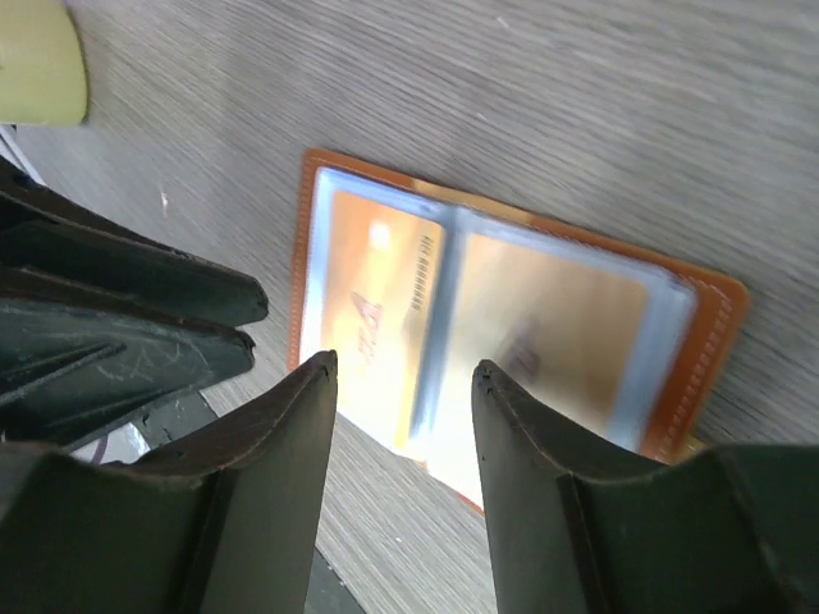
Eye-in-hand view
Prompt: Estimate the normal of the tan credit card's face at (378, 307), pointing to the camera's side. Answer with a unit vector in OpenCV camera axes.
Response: x=-0.67, y=0.19, z=-0.72

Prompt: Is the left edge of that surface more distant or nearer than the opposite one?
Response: more distant

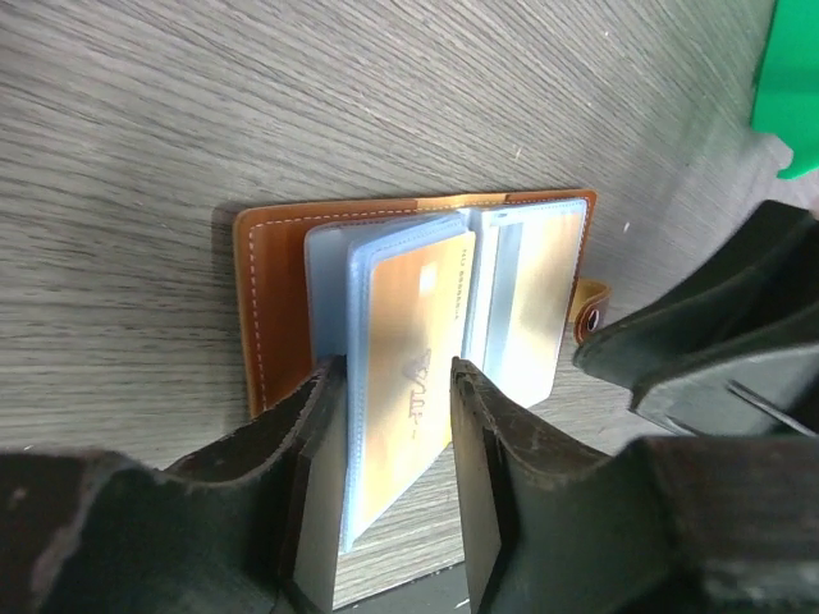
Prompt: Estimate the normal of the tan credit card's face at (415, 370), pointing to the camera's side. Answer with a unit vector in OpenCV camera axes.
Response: x=0.80, y=0.27, z=-0.54

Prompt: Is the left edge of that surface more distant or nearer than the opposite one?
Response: nearer

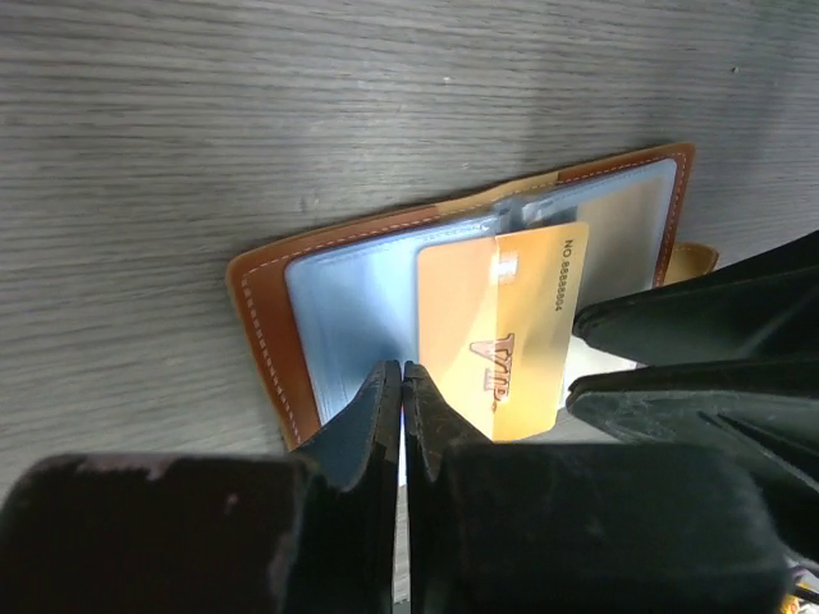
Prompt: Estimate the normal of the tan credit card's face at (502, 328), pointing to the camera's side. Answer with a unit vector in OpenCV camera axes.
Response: x=0.37, y=0.44, z=-0.82

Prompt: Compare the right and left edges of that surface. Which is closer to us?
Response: left

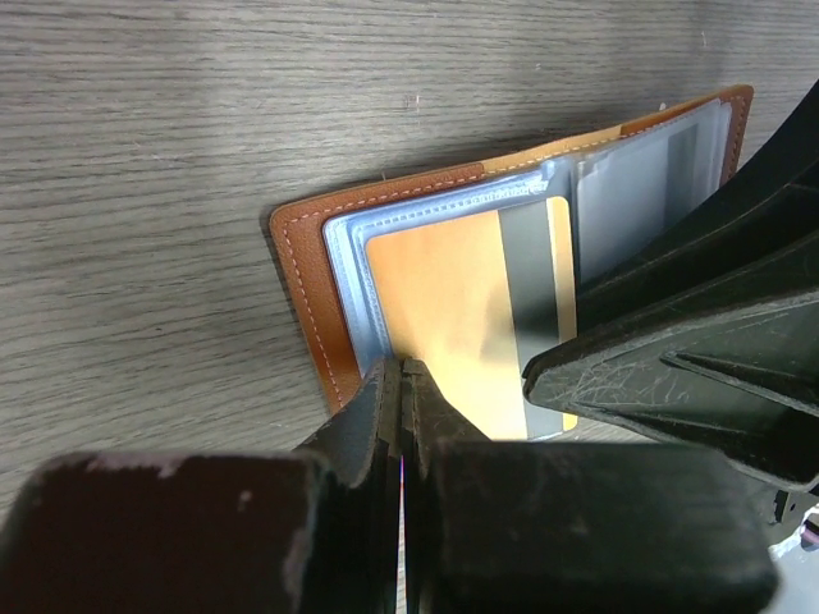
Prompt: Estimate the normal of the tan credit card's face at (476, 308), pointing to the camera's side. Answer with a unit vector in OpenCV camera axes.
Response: x=0.23, y=0.34, z=-0.91

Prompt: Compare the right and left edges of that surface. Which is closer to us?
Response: left

